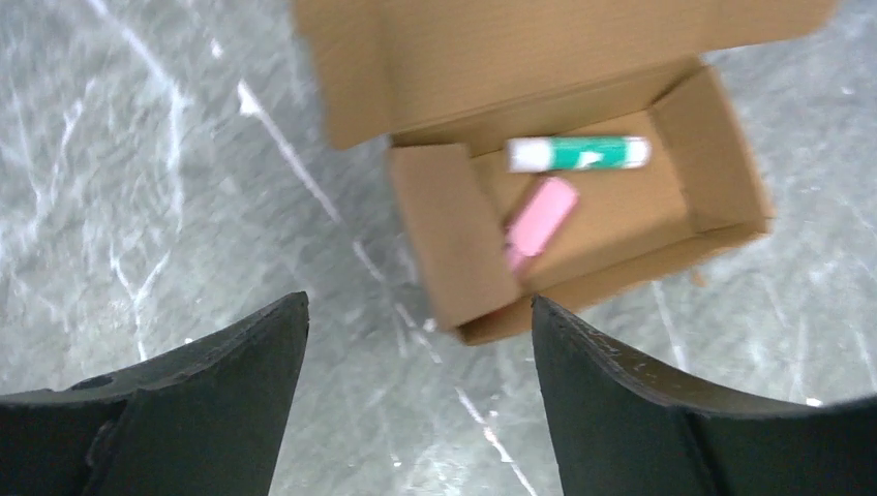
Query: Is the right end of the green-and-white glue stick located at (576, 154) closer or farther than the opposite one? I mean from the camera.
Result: farther
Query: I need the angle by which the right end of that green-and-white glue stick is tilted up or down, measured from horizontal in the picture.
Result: up by 2 degrees
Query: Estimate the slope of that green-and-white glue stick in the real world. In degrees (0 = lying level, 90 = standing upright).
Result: 0 degrees
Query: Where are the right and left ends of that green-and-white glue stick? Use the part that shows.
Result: (650, 151) and (507, 156)
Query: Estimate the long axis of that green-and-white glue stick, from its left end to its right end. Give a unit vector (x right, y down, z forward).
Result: [0.99, -0.06, 0.13]
